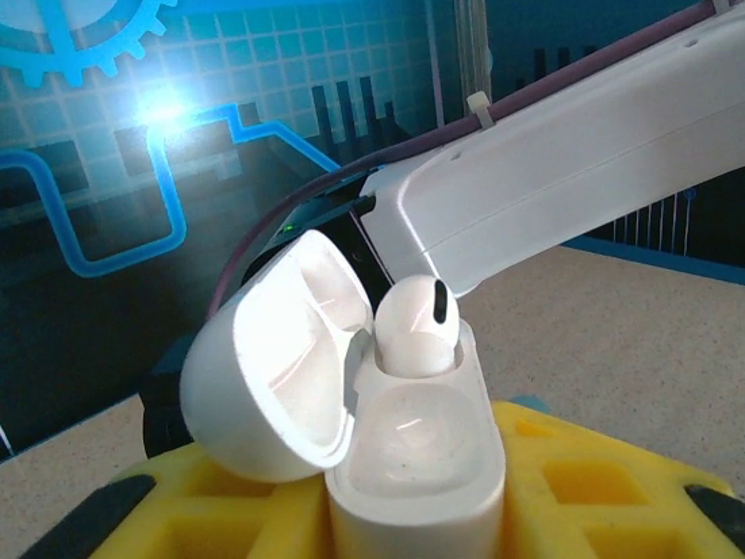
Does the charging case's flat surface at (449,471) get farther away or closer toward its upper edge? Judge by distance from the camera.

Farther away

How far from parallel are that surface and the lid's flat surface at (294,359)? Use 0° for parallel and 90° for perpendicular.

63°

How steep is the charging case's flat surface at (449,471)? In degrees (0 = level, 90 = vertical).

6°

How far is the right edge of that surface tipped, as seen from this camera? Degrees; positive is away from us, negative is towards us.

0

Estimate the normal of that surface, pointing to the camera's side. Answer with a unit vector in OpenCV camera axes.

[-0.06, -0.92, -0.39]

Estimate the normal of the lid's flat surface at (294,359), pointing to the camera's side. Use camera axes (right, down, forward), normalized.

[0.86, -0.45, -0.23]

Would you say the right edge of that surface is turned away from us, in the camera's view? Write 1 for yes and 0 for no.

1

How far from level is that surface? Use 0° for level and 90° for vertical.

68°

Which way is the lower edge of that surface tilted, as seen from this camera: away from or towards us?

Towards

